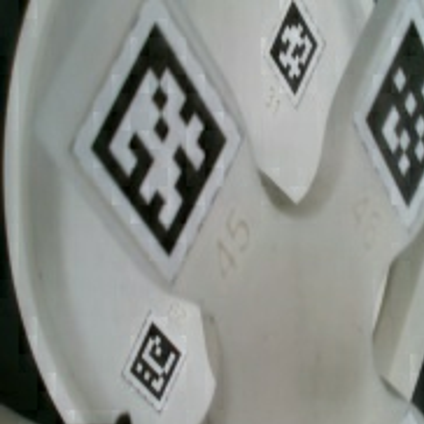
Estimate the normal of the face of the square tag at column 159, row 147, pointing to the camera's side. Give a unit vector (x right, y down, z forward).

[0.19, 0.11, -0.98]

